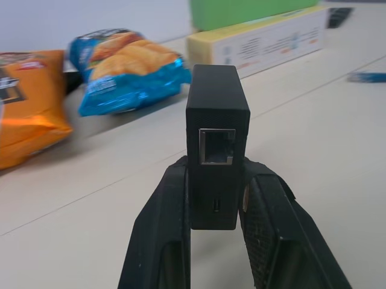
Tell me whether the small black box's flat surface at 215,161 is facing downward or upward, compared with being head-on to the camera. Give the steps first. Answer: Normal (right, down, forward): (-0.04, 0.41, -0.91)
Result: Down.
